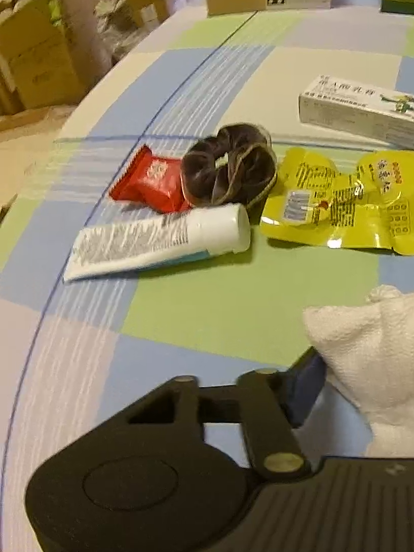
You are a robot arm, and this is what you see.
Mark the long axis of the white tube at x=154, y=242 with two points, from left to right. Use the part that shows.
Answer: x=60, y=260 and x=250, y=227
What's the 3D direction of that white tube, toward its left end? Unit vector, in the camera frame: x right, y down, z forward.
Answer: x=-0.87, y=0.10, z=0.48
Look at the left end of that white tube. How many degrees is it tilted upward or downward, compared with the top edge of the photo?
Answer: 10° downward
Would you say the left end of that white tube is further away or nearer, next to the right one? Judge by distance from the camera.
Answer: further away
